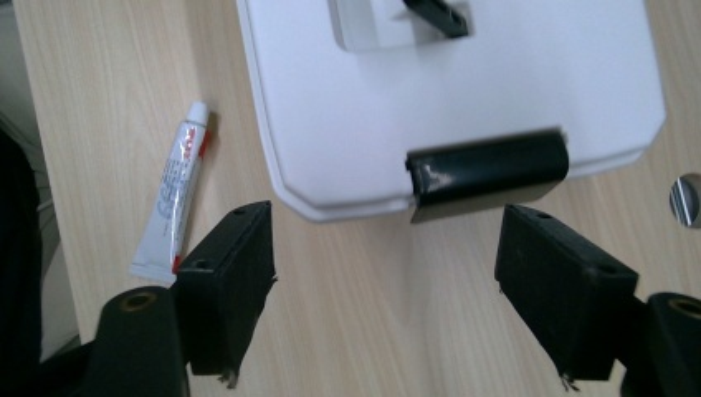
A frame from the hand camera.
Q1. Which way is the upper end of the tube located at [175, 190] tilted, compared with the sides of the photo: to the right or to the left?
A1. Right.

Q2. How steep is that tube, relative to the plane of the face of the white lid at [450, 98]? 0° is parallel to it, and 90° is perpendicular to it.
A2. 6°.

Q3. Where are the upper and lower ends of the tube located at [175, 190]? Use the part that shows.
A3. [201, 101] and [149, 283]

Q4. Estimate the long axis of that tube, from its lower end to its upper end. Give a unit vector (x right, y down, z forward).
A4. [0.28, -0.96, -0.01]

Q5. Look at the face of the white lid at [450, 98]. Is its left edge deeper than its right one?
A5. No.

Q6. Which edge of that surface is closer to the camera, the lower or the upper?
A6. Lower.

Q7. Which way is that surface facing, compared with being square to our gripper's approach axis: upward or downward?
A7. Up.

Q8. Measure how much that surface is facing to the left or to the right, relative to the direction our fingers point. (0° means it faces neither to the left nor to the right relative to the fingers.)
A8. 6° right.

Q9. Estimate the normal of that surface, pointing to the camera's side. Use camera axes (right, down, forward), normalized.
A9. [0.10, -0.07, -0.99]

